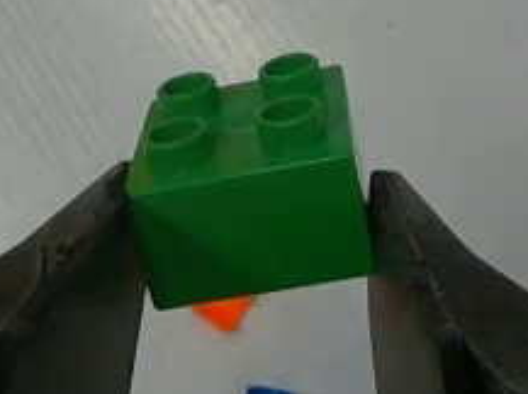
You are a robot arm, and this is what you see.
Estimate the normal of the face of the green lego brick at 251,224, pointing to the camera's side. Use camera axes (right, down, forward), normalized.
(-0.01, 0.53, -0.85)

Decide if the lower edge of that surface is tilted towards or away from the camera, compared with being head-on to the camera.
Away.

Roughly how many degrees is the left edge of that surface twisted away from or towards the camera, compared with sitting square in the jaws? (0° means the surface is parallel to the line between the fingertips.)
1° towards.

